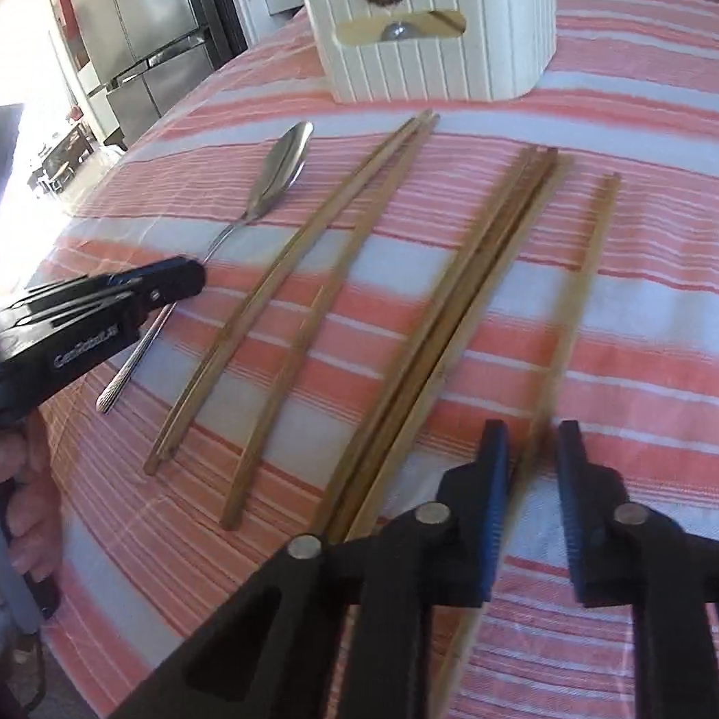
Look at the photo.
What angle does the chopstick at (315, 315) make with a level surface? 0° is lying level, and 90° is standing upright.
1 degree

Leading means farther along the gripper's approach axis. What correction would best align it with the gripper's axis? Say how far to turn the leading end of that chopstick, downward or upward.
turn it 42 degrees downward

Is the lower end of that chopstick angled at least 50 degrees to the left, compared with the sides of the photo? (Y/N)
N

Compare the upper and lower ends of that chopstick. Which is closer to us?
the lower end

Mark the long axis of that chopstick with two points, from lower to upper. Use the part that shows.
(228, 529) and (439, 118)

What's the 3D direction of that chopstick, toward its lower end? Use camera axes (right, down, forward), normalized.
(-0.38, 0.86, -0.34)

